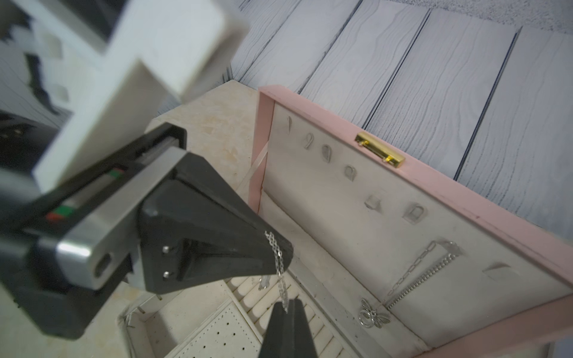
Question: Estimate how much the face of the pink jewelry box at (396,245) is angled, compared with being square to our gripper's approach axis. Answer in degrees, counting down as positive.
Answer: 8

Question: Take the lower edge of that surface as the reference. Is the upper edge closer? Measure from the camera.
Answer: Yes.

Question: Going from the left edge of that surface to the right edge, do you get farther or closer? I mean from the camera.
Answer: Closer.

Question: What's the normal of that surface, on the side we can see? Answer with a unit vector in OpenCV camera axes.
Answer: x=-0.69, y=0.37, z=-0.62

